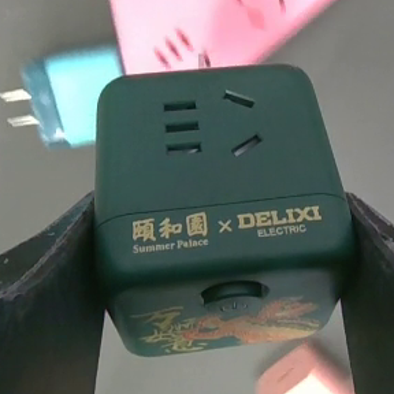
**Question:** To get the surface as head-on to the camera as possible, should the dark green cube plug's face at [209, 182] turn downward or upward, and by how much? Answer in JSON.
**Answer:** {"turn": "down", "degrees": 30}

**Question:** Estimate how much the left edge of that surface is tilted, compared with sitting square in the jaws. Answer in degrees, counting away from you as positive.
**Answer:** -2

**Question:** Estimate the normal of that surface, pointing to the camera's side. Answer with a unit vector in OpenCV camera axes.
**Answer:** x=-0.03, y=-0.48, z=-0.88

